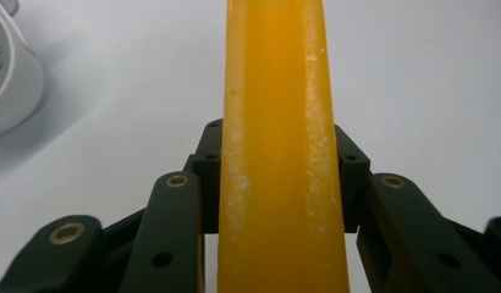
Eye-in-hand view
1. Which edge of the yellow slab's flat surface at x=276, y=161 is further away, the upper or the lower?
Upper
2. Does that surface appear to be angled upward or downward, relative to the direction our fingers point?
Up
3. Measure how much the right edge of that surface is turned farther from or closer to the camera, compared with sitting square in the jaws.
1 degree closer
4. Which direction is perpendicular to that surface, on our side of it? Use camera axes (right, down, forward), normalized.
[-0.03, -0.26, -0.96]
